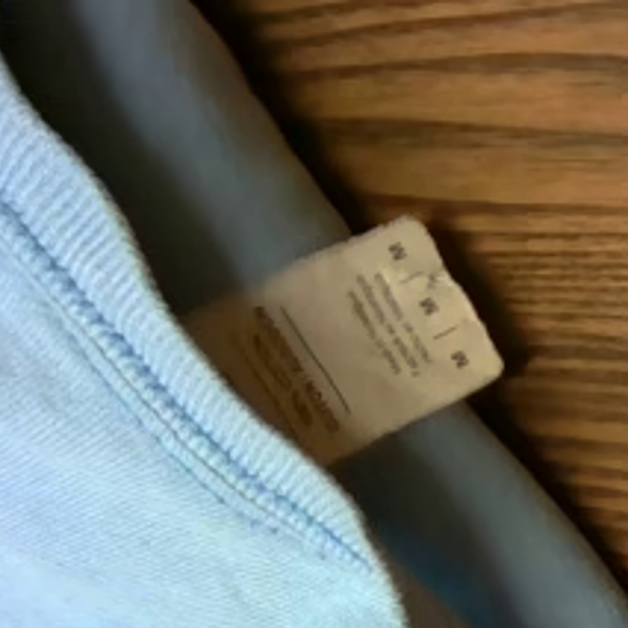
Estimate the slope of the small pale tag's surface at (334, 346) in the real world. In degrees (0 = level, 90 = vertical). 42 degrees
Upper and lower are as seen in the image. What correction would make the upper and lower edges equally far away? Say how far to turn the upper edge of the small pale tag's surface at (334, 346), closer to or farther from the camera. turn it 3 degrees farther from the camera
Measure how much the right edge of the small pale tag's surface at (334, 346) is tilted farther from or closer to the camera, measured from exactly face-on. 5 degrees closer
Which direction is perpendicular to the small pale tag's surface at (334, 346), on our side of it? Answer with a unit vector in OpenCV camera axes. (-0.10, 0.03, -0.99)
